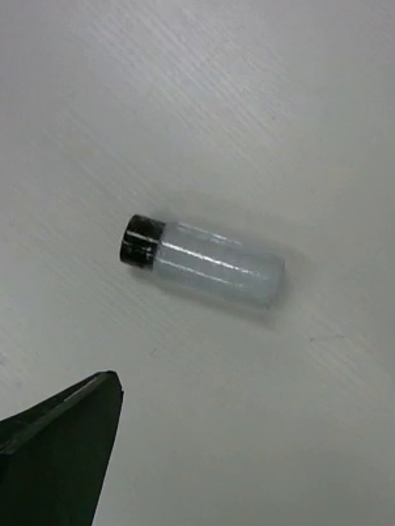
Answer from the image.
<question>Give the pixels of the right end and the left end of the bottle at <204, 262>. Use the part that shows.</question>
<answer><281, 287> and <123, 235></answer>
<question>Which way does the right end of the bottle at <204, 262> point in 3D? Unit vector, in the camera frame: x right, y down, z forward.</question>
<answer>(0.94, 0.31, -0.11)</answer>
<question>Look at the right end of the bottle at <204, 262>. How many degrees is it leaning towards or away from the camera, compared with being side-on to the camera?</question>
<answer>Towards by 6°.</answer>
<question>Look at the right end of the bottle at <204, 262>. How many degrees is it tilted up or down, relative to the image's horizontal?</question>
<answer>Down by 18°.</answer>
